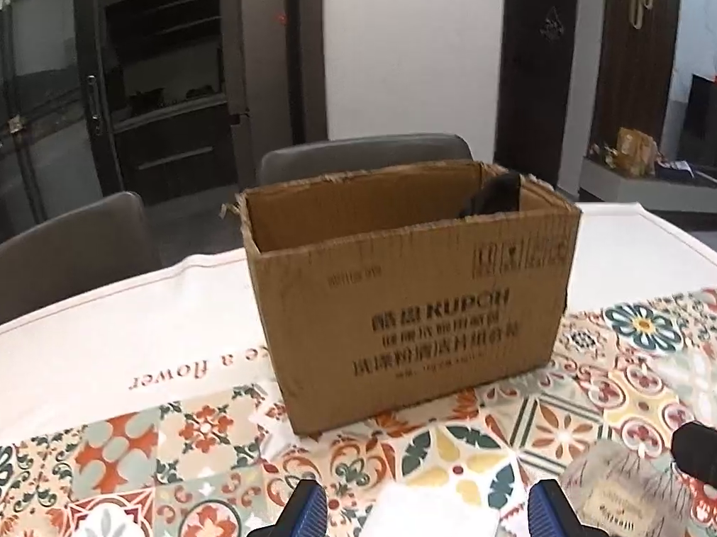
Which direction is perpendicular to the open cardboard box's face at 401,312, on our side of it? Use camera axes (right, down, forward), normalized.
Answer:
[0.27, 0.44, -0.86]
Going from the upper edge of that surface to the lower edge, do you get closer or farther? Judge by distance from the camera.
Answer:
Farther
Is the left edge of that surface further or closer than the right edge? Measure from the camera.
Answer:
Closer
